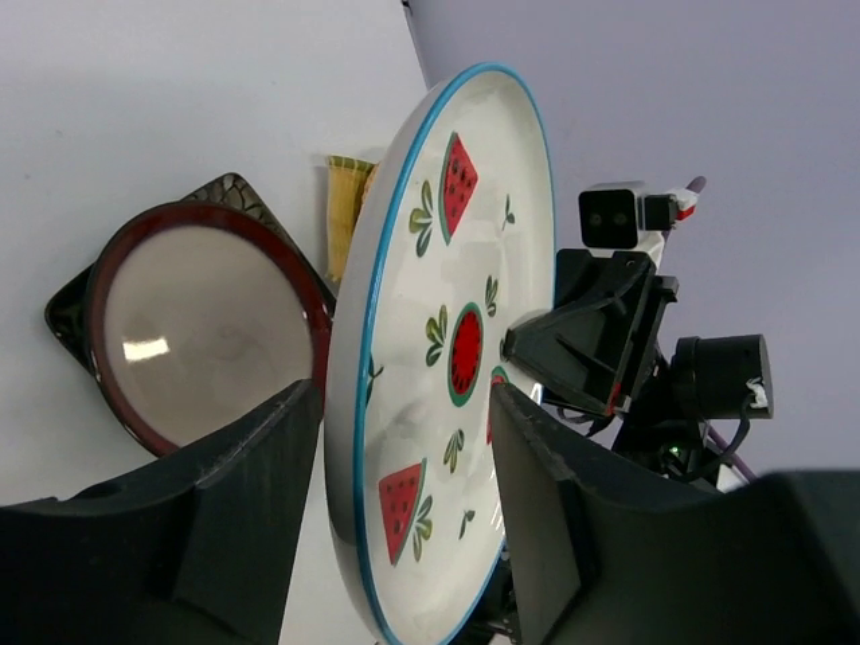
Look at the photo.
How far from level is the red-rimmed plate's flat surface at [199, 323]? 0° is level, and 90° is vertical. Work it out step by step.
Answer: Normal (right, down, forward): (0.83, -0.21, -0.51)
Up: (0.78, -0.16, -0.60)
Result: 7°
